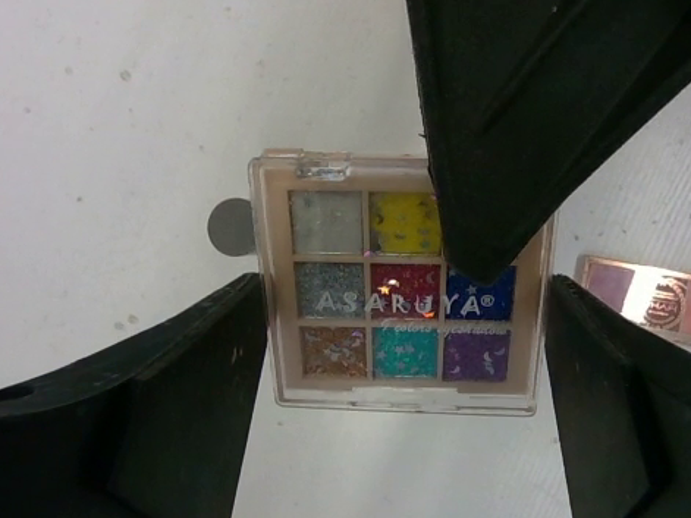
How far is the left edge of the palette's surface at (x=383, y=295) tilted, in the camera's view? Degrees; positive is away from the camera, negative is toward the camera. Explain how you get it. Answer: Normal (right, down, forward): (-0.15, 0.43, -0.89)
Result: 6
